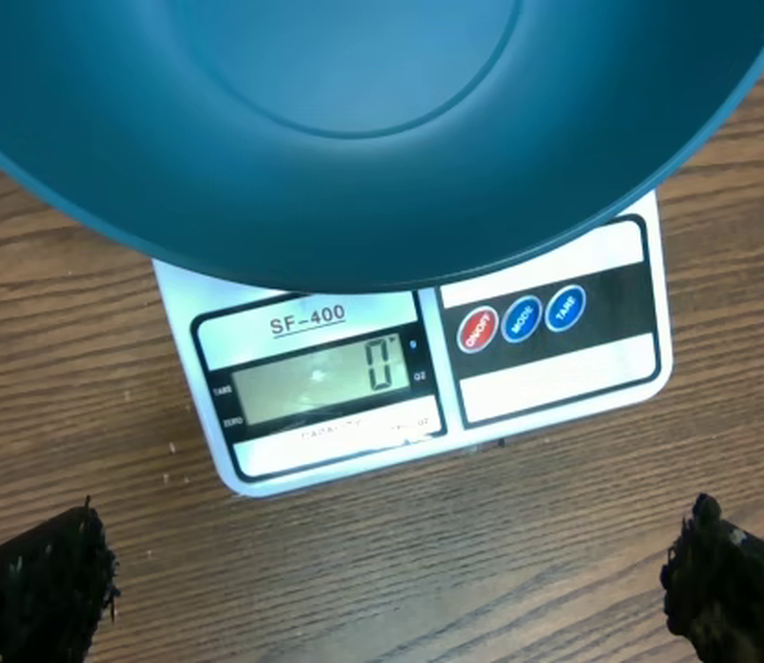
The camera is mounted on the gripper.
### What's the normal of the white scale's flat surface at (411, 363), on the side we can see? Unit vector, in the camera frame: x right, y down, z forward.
x=0.07, y=0.22, z=-0.97

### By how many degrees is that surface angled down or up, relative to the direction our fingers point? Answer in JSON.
{"direction": "up", "degrees": 13}

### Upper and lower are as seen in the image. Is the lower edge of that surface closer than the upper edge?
no

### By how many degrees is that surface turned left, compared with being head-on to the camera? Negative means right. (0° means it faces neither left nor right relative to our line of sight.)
-7

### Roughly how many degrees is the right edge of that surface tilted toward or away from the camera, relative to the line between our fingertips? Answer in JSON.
{"direction": "away", "degrees": 6}

